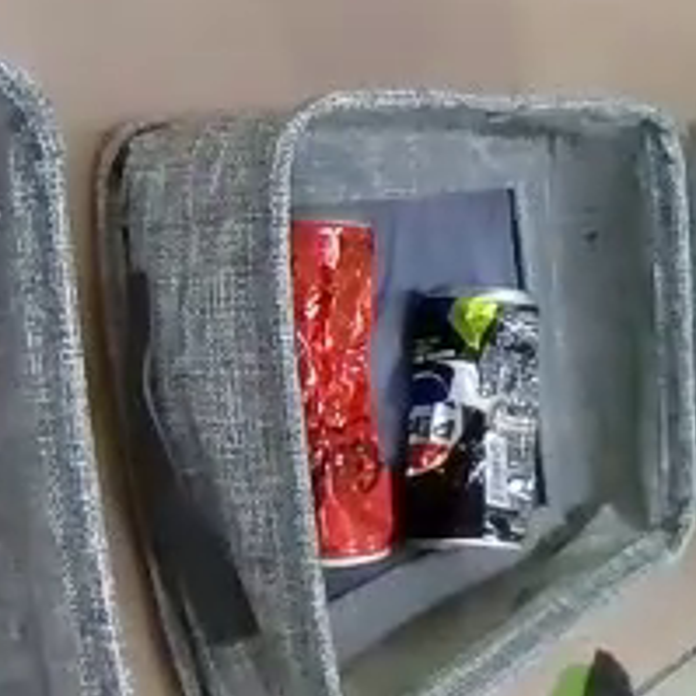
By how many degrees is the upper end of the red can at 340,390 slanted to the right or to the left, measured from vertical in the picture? To the left by 5 degrees
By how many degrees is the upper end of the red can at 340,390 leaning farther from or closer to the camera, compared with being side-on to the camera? 0 degrees
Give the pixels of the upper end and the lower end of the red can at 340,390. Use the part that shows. 329,217 and 358,563
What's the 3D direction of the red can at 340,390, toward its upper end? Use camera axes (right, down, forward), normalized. (-0.08, -1.00, 0.02)
